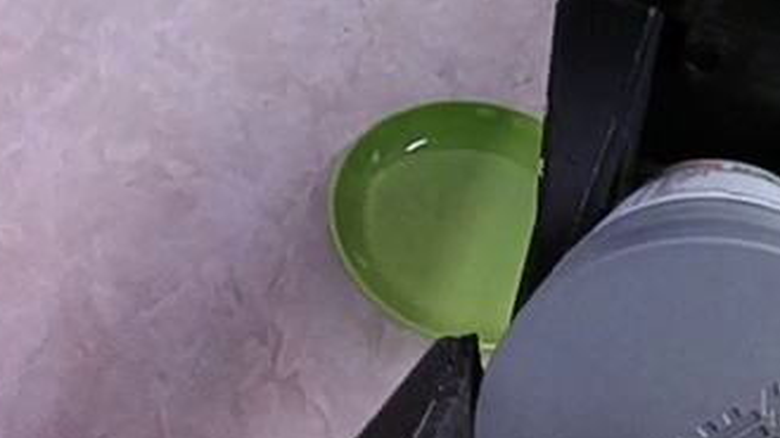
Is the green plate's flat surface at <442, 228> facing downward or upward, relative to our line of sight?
up
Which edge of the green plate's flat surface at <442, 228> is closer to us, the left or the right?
left
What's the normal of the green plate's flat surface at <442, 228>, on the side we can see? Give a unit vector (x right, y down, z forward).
x=0.12, y=-0.54, z=-0.83
